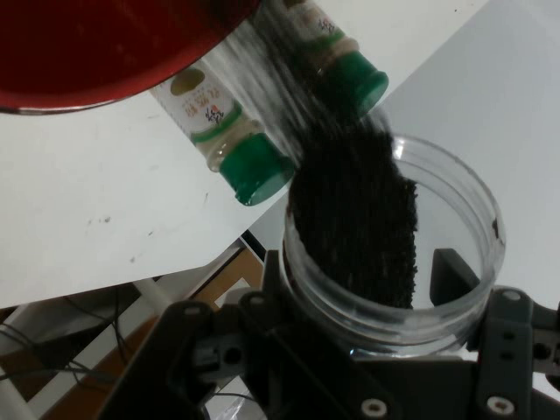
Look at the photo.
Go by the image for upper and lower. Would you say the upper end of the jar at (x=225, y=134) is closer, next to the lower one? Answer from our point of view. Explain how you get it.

Ends: upper (x=172, y=72); lower (x=275, y=193)
Axis, lower to upper (right, down, forward): x=-0.63, y=-0.75, z=0.19
Result: no

